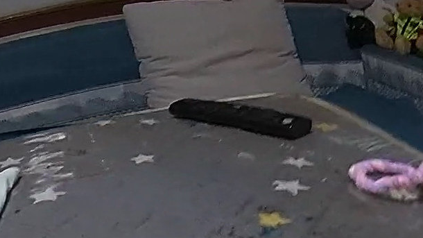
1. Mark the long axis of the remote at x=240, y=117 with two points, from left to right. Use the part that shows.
x=169, y=105 and x=311, y=132
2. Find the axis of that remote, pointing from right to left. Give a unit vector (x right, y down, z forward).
[-0.75, -0.12, 0.65]
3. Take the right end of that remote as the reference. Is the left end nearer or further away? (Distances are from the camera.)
Further away.
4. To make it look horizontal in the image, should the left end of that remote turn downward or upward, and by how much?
Turn it 11° down.
